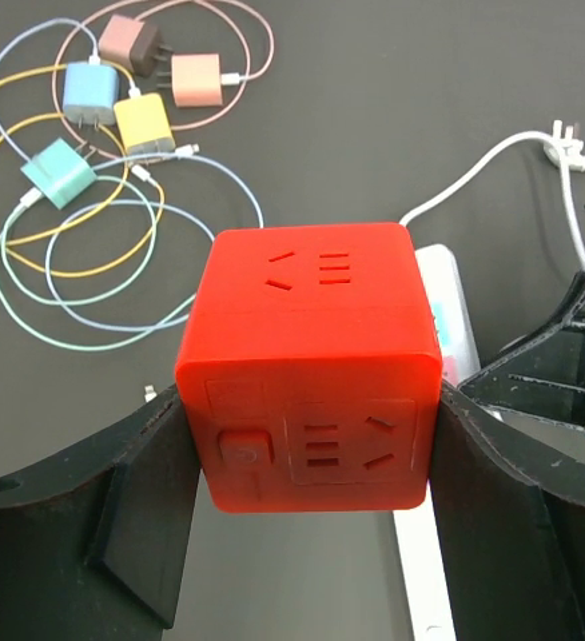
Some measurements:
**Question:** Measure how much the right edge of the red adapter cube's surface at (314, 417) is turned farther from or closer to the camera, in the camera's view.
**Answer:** Closer by 2 deg.

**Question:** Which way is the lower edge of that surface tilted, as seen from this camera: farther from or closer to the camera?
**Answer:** Farther.

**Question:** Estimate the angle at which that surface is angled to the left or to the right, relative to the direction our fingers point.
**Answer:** Left by 1 deg.

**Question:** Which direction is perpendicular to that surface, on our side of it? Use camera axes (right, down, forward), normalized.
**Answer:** x=-0.05, y=0.56, z=-0.83

